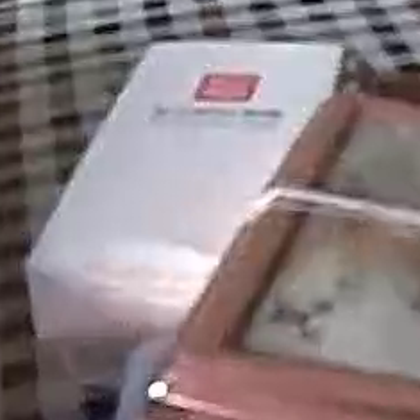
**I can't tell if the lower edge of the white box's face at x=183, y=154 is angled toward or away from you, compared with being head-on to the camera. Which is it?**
toward me

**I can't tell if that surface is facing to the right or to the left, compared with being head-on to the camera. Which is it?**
to the left

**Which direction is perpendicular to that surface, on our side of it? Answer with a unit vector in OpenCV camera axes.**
[-0.07, -0.82, -0.57]

